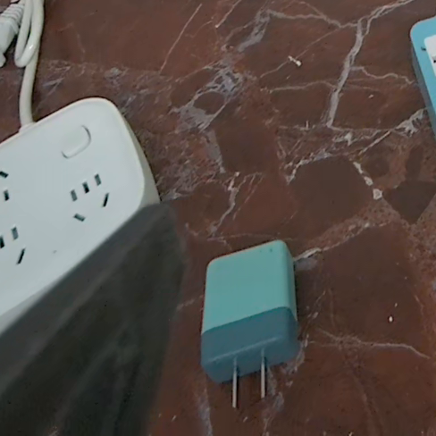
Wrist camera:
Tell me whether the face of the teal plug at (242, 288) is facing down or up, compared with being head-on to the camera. up
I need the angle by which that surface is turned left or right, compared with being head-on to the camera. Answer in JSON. {"direction": "left", "degrees": 17}
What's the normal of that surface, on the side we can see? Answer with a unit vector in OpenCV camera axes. [-0.30, -0.48, -0.82]
